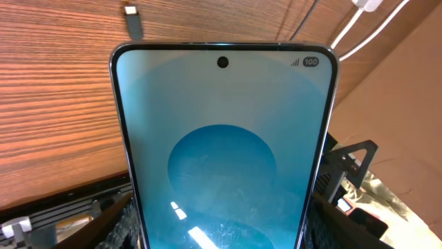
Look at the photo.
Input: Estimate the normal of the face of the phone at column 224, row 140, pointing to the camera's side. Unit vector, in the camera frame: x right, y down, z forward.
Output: x=-0.03, y=0.40, z=-0.92
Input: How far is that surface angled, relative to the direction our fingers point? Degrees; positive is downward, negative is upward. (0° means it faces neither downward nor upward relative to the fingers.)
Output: -3
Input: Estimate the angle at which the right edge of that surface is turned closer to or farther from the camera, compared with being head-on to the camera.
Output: closer by 1 degree
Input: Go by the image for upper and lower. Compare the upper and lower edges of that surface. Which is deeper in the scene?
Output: lower
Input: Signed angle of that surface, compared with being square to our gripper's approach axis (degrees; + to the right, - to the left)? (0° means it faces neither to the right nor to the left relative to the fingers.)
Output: -1
